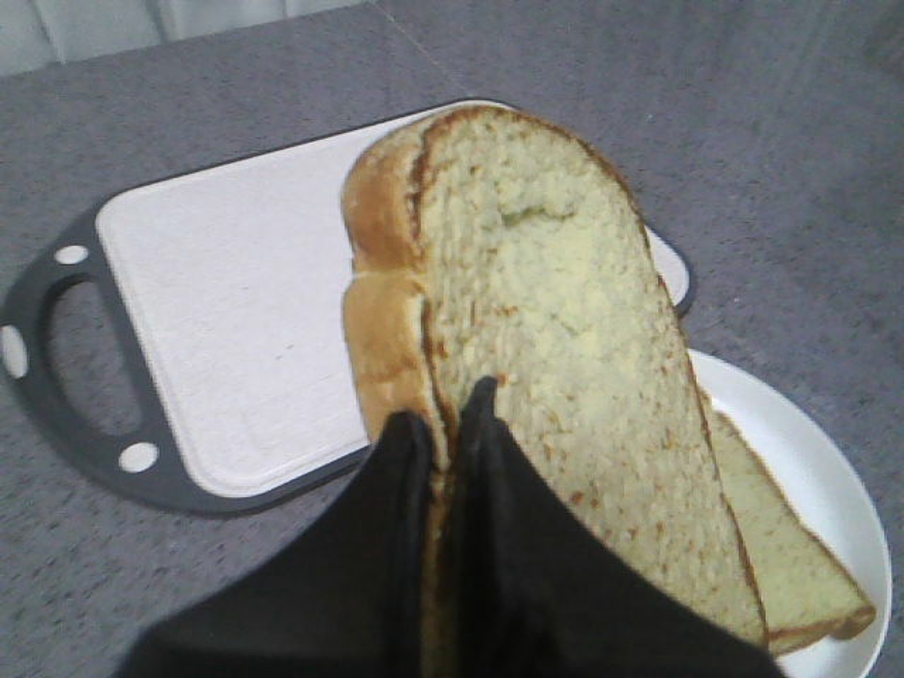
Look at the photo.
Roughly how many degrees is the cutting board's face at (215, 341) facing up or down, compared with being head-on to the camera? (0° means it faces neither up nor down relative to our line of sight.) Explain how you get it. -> Normal (right, down, forward): [0.06, -0.63, -0.77]
Result: 40 degrees up
